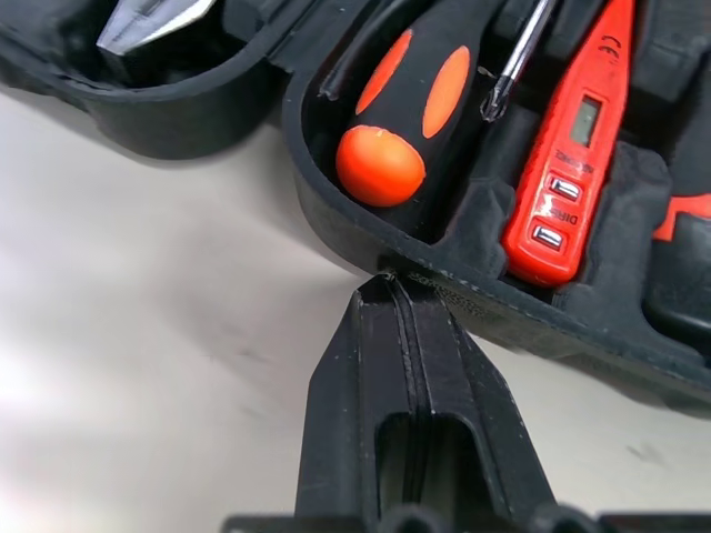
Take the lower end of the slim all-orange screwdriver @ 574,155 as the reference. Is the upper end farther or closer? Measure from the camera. farther
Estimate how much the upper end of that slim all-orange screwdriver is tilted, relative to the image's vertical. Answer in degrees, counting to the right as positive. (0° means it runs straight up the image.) 17
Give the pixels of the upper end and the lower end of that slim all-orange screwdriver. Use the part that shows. 621,0 and 534,283
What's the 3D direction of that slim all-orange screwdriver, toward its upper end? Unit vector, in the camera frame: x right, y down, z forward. (0.40, -0.86, 0.32)
